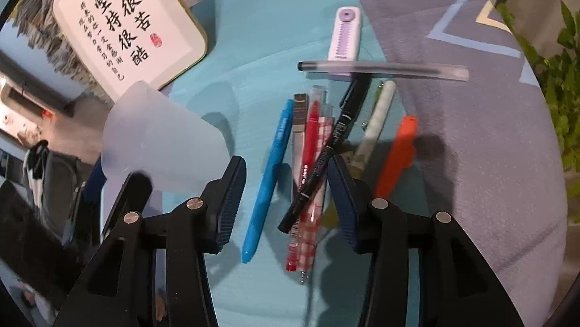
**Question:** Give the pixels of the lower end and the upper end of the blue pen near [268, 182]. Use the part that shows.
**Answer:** [245, 263] and [292, 99]

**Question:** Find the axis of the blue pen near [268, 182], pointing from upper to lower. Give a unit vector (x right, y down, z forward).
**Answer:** (-0.26, 0.96, -0.07)

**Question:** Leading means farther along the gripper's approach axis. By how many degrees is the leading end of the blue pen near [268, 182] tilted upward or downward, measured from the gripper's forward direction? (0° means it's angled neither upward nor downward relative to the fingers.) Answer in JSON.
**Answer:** {"direction": "up", "degrees": 56}

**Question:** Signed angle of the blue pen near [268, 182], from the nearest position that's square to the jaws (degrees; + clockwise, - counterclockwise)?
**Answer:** 18

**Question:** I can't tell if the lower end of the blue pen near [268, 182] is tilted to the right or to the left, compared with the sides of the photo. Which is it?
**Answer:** Left

